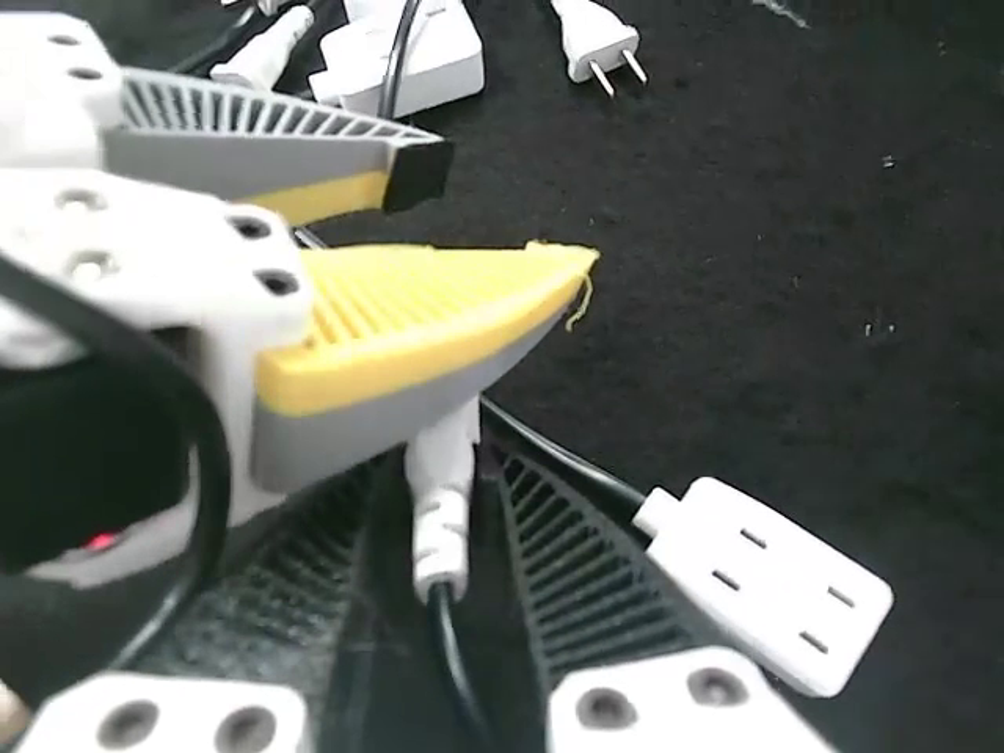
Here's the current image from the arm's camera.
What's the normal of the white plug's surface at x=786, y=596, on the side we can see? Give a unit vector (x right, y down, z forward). (-0.10, -0.44, -0.89)
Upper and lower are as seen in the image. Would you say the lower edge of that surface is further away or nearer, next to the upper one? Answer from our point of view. Nearer
